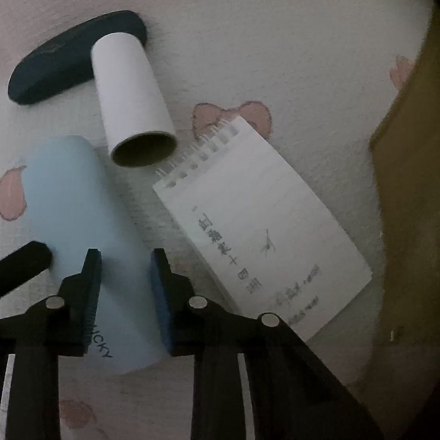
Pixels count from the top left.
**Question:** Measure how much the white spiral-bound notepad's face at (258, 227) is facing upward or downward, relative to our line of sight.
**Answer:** 6° upward.

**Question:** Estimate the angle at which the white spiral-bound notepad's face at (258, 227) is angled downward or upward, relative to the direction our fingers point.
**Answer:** 30° upward.

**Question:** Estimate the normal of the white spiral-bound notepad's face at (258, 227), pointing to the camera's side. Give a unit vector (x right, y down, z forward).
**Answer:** x=-0.07, y=-0.13, z=-0.99

